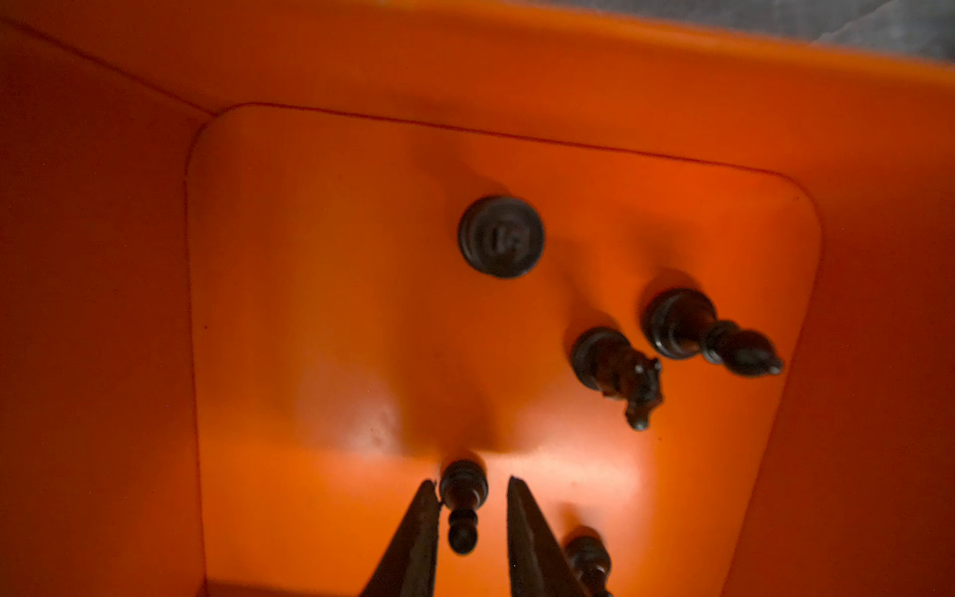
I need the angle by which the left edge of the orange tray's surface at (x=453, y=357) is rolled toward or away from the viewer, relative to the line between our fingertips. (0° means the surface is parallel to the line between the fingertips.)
1° away.
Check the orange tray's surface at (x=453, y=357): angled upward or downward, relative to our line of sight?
Down.
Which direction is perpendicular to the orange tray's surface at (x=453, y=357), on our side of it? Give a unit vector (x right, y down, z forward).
x=0.01, y=0.19, z=-0.98
